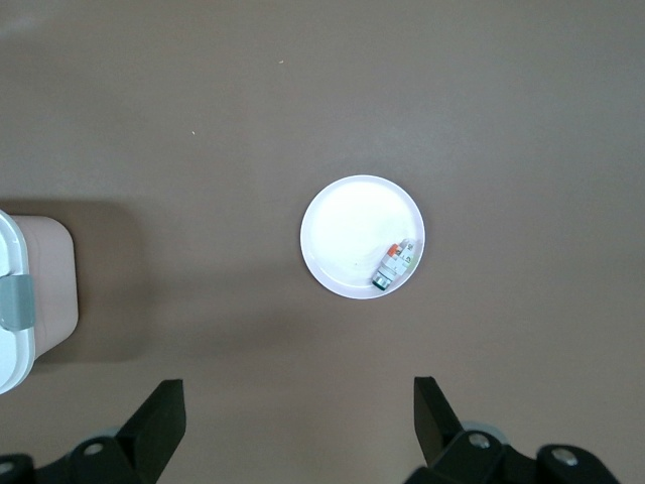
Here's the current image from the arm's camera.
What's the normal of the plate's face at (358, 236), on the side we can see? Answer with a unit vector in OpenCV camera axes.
[0.00, 0.10, -1.00]
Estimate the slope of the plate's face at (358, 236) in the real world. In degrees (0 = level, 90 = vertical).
1°
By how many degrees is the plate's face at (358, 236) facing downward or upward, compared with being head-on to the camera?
5° down
